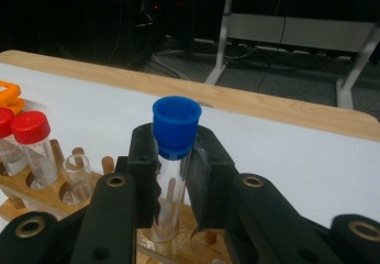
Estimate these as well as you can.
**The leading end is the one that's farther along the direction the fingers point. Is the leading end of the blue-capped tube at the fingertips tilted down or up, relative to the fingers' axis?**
Down.

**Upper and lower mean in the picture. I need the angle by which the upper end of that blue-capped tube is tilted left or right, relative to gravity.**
2° right.

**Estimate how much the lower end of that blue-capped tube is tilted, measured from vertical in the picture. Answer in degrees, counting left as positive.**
4

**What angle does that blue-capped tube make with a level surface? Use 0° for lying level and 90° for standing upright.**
87°.

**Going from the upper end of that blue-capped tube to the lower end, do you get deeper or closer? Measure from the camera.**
Deeper.

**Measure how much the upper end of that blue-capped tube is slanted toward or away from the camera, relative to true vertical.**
2° away from the camera.

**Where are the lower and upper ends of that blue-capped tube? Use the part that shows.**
<167, 243> and <177, 96>

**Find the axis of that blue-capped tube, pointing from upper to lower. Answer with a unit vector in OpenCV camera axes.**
x=-0.09, y=0.77, z=0.63

